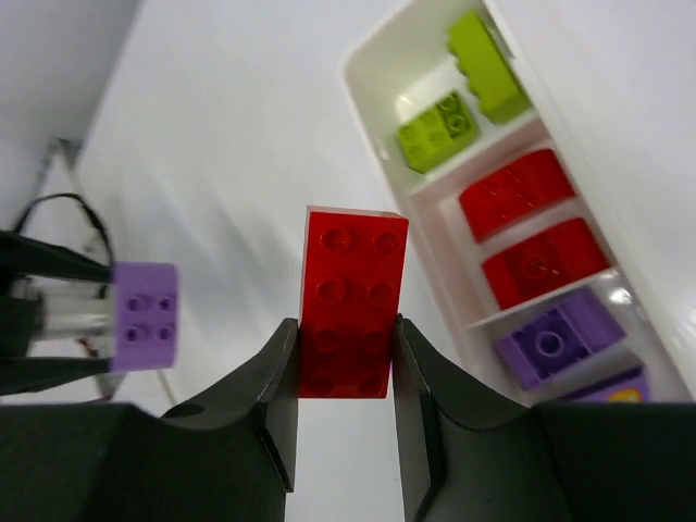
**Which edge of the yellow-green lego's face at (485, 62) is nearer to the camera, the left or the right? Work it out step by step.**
Normal (right, down, forward): x=-0.64, y=-0.03, z=-0.77
Result: Right

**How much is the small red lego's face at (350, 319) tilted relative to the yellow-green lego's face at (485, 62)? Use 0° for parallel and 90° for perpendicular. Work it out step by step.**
Normal (right, down, forward): x=0.08, y=0.19, z=-0.98
Other normal: x=-0.64, y=-0.03, z=-0.77
Result: 46 deg

